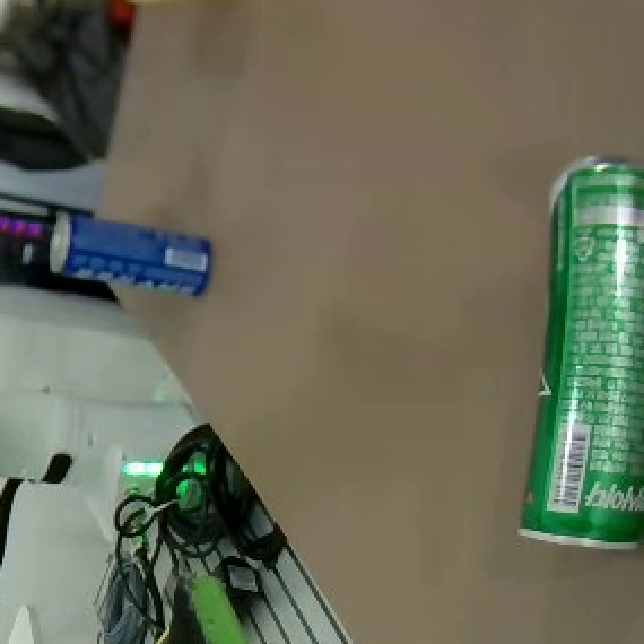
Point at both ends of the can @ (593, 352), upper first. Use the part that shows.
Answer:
(588, 159) and (575, 544)
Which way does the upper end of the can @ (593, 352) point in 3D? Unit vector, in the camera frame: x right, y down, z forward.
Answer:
x=0.08, y=-0.98, z=0.18
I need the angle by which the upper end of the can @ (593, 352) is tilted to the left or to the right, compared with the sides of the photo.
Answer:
2 degrees to the right
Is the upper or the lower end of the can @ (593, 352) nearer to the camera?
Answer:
The lower end
